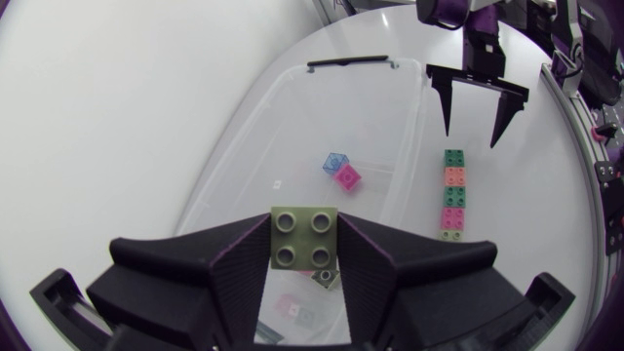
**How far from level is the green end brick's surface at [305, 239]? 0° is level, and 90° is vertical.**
37 degrees.

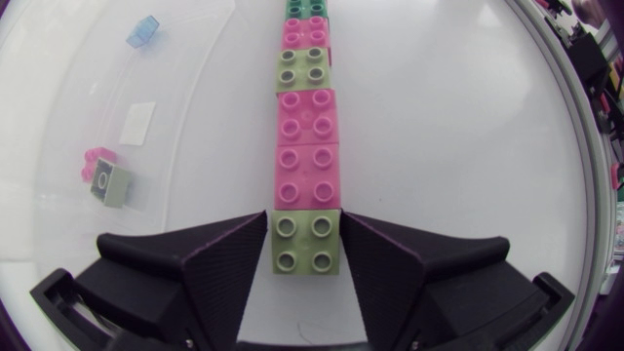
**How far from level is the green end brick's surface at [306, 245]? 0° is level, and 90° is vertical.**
4 degrees.

